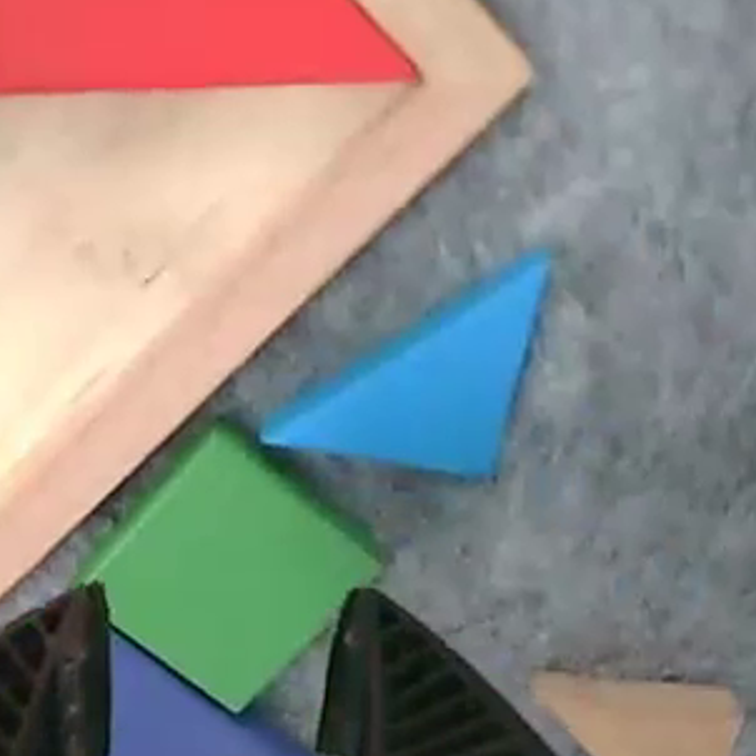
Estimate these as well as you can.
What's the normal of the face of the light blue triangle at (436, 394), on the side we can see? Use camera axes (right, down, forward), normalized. (0.14, 0.33, -0.94)
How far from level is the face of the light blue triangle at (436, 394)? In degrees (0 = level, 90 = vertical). 4 deg
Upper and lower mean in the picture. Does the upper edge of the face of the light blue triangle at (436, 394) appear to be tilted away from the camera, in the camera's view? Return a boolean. False
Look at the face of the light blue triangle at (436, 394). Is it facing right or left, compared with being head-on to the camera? Right
